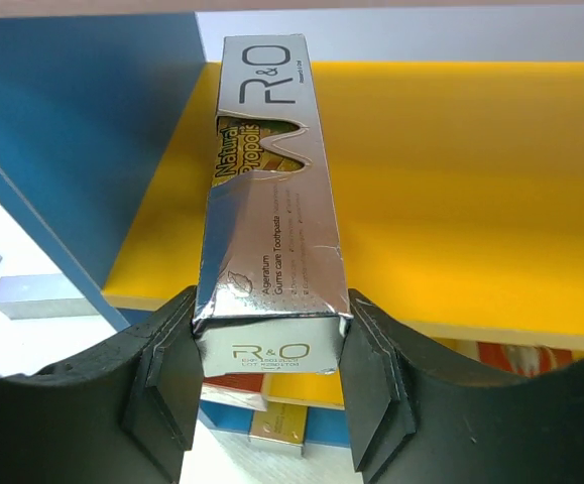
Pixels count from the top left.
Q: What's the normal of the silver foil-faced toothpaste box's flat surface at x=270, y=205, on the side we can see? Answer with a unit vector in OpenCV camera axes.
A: [0.02, -0.63, -0.78]
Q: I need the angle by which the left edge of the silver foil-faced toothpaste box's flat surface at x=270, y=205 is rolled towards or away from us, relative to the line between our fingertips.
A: 1 deg away.
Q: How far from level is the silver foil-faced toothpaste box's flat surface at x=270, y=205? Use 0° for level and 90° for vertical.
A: 5 deg.
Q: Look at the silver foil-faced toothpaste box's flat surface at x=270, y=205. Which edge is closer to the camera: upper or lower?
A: Lower.
